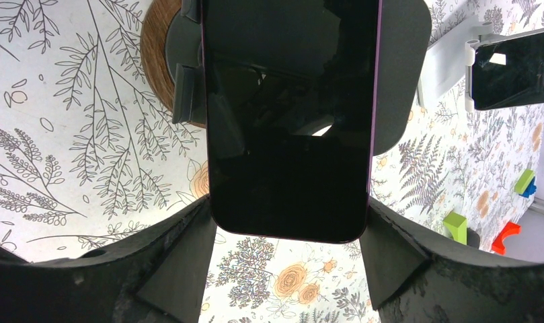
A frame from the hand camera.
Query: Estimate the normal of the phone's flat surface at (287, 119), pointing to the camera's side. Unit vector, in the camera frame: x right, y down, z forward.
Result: [-0.15, 0.33, -0.93]
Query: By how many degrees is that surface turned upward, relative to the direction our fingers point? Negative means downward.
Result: 30
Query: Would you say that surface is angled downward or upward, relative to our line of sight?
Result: downward
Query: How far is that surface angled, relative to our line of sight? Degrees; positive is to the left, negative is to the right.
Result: 6
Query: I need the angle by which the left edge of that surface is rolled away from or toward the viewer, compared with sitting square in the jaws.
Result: away from the viewer by 6°
